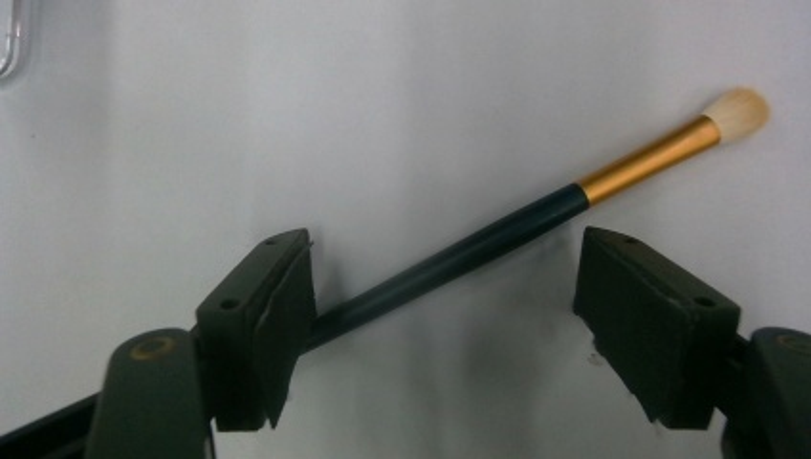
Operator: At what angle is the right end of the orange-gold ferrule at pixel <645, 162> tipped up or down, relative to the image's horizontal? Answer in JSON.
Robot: {"direction": "up", "degrees": 27}
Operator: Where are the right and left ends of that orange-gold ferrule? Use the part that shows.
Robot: <716, 126> and <583, 194>
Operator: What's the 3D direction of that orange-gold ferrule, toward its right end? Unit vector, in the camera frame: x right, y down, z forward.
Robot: [0.89, -0.45, -0.02]
